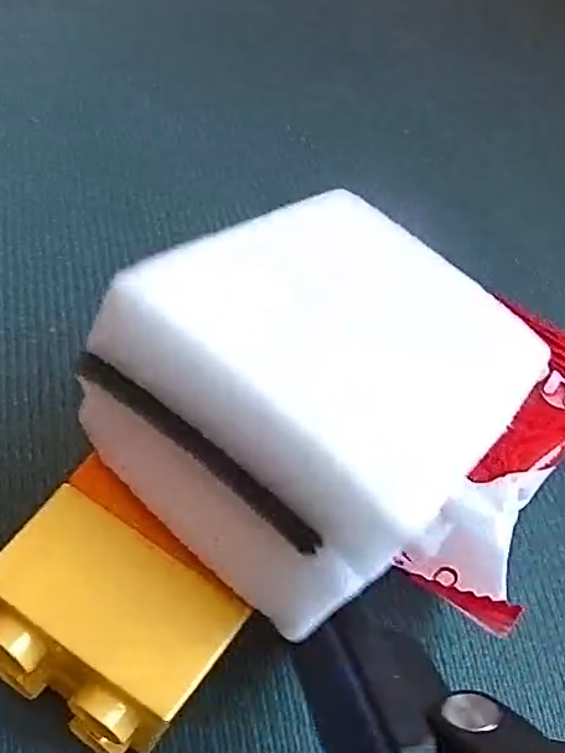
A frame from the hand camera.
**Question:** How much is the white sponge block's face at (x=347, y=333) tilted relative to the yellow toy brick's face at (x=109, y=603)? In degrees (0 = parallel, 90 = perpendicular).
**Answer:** 10°

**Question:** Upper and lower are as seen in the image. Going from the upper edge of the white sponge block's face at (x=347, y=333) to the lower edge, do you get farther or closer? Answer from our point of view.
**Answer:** closer

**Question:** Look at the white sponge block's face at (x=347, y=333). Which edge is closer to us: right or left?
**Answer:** left

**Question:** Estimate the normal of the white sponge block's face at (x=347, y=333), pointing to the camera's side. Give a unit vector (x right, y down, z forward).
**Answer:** [0.29, -0.64, -0.71]

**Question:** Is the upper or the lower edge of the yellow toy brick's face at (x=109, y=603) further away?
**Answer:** upper

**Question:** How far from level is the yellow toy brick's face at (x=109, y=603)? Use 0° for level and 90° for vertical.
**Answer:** 6°

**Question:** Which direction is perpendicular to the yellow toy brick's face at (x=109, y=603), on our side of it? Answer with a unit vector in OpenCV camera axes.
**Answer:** [0.23, -0.52, -0.82]

